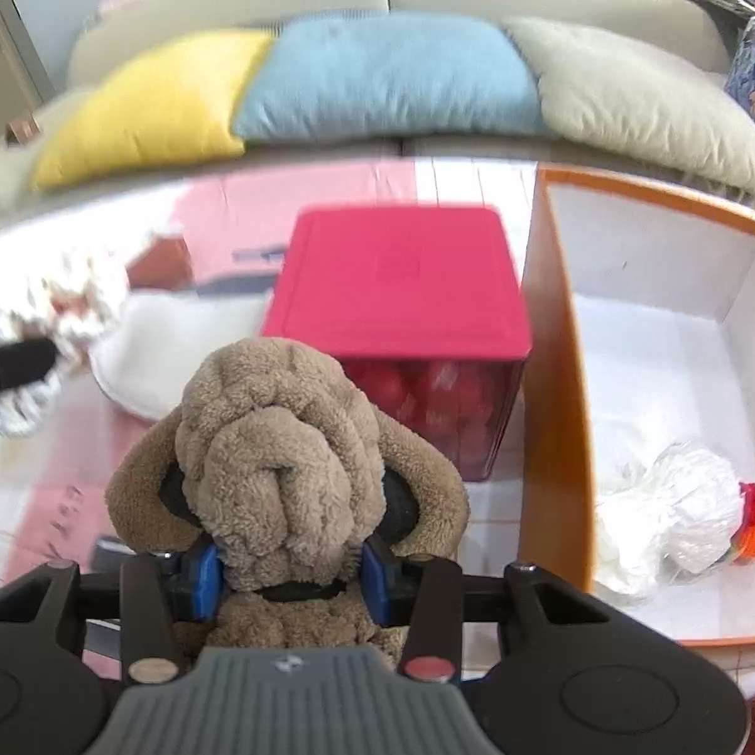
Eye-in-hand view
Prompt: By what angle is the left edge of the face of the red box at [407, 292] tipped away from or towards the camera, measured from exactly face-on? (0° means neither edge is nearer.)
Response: 2° away

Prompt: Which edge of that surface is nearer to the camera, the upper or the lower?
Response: Lower

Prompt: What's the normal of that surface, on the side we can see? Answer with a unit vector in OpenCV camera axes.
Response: [-0.06, -0.59, -0.80]

